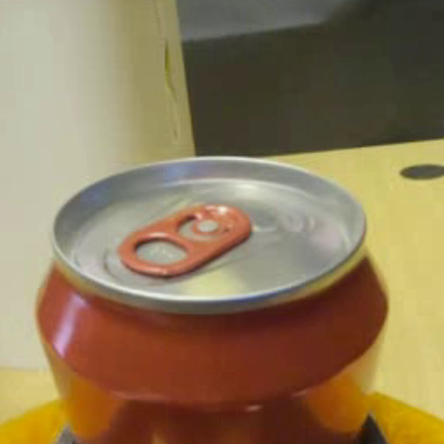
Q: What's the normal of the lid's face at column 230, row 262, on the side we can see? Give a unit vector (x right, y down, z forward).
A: (-0.03, -0.83, -0.55)
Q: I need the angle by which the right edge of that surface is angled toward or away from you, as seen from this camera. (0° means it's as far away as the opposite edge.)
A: 2 degrees toward
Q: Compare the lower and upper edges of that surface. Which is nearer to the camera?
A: Lower
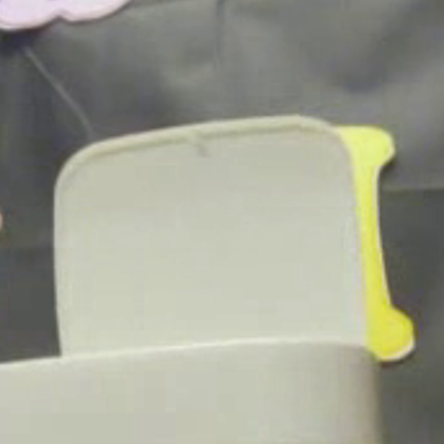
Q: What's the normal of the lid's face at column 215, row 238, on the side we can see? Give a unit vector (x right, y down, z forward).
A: (-0.23, -0.29, -0.93)
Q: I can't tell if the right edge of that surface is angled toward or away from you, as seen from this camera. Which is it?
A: Toward
